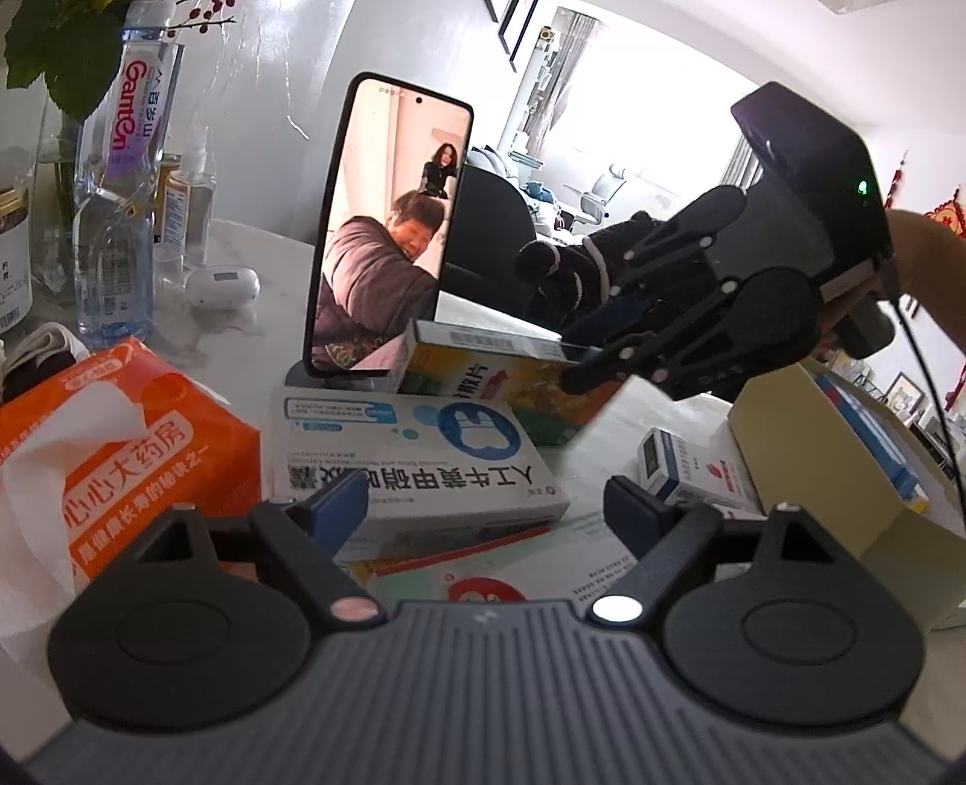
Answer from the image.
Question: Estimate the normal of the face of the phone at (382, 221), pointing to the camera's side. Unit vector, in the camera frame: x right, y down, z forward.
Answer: (0.58, 0.36, -0.73)

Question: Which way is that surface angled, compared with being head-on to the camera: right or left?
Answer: right

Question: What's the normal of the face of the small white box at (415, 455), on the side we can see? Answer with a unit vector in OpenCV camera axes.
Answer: (0.33, -0.79, -0.52)

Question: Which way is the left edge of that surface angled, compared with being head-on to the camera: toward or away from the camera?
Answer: toward

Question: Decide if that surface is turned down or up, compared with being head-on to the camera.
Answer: up

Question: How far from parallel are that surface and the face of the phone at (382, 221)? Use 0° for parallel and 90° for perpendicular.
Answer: 74 degrees

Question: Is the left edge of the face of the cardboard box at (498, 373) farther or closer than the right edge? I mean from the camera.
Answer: closer

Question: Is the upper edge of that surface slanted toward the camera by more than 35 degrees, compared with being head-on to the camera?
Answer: yep

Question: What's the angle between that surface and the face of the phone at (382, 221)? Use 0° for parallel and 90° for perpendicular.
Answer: 27 degrees

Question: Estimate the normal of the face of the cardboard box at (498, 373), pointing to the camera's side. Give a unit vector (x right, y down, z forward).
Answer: (0.31, 0.72, -0.62)

